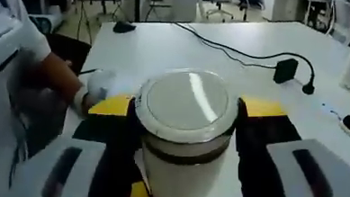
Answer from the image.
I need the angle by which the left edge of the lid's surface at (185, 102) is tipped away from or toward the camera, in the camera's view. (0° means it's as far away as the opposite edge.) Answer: 0 deg
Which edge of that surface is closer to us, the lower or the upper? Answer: the lower edge
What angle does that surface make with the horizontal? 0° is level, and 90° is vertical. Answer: 13 deg
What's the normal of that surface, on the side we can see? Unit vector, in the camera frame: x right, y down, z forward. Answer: x=-0.04, y=-0.62, z=-0.79
